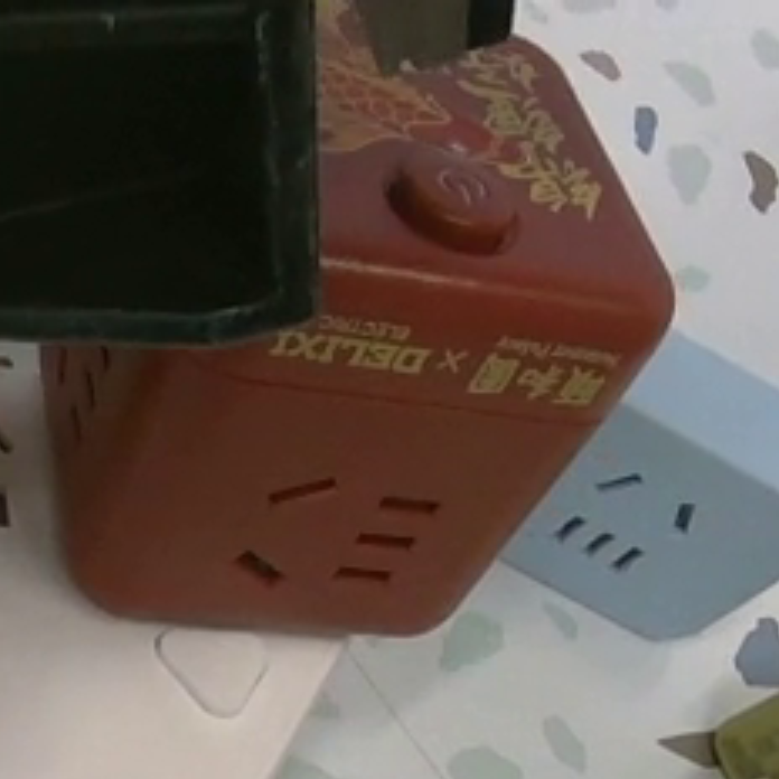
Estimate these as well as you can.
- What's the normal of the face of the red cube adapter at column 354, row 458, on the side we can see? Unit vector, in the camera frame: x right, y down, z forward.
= [0.18, 0.68, -0.71]
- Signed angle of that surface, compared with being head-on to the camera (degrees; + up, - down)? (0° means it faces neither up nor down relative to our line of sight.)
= -46
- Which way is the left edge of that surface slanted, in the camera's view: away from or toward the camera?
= toward
